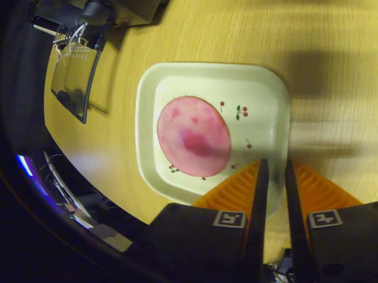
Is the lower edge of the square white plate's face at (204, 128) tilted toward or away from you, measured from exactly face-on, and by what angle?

9 deg away from me.

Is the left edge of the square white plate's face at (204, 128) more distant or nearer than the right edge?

More distant.

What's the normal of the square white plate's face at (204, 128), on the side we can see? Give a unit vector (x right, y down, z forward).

x=-0.56, y=0.20, z=-0.80

